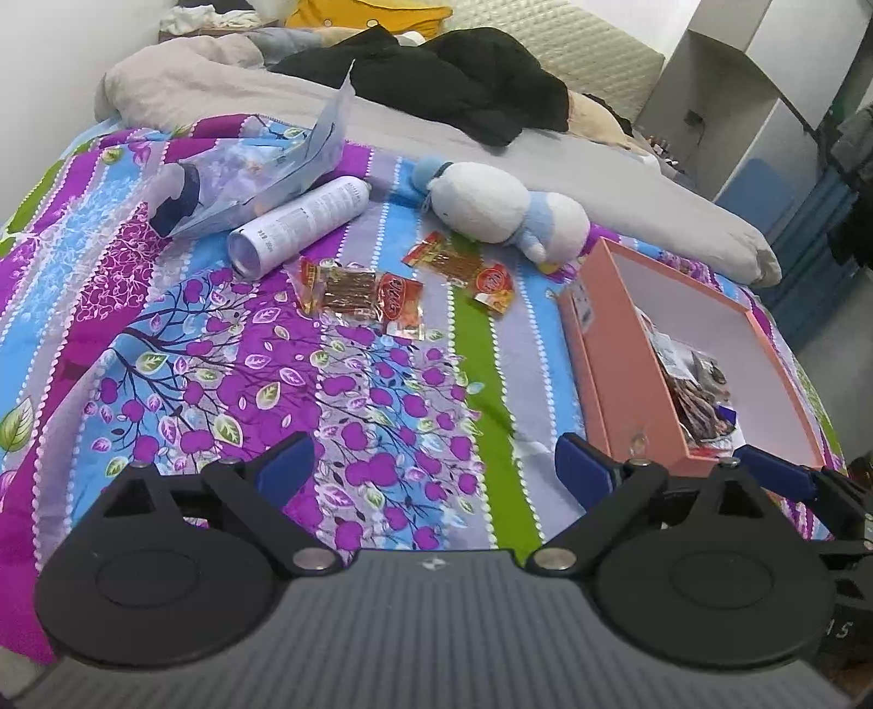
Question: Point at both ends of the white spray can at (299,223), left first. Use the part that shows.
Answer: (231,264) and (370,186)

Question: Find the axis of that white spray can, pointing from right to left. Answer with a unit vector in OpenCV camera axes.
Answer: x=-0.46, y=0.59, z=-0.67

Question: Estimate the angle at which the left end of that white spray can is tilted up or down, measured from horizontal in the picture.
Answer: 29 degrees down.

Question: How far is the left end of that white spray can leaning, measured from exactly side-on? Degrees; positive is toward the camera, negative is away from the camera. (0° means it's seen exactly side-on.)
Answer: 41

